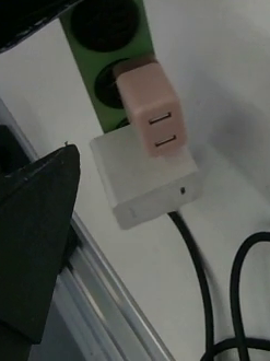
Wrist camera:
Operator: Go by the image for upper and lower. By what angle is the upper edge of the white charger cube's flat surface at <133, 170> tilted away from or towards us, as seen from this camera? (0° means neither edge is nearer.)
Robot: 24° away
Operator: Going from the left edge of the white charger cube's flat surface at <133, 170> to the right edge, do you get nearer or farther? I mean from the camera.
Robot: nearer
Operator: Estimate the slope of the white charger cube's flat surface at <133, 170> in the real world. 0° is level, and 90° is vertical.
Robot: 40°
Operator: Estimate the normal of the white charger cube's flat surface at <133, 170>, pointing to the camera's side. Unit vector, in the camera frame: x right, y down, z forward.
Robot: [-0.21, -0.38, -0.90]
